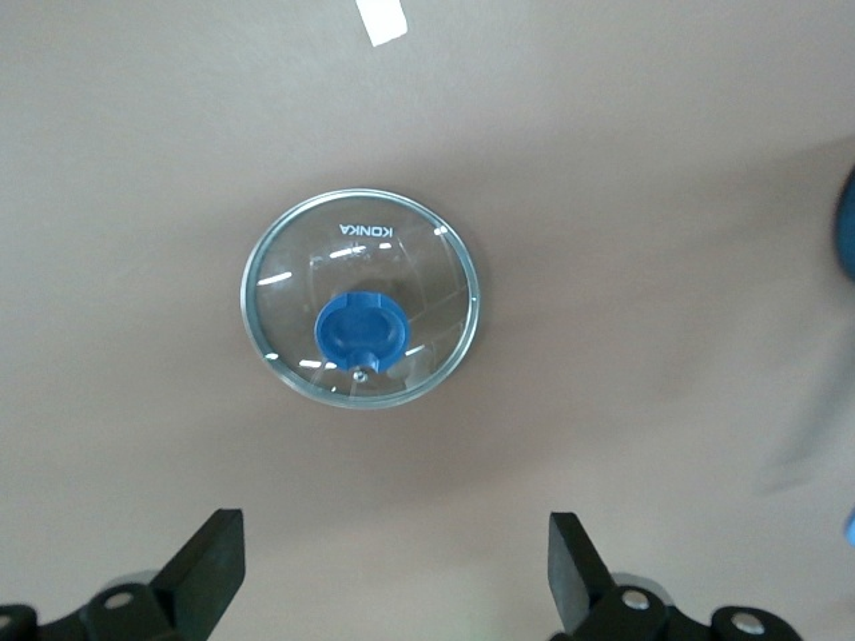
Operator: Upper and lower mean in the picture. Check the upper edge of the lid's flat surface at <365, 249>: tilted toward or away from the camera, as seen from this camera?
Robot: Toward
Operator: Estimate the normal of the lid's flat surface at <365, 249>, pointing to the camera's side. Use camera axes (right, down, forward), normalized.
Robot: [0.08, 0.37, -0.92]
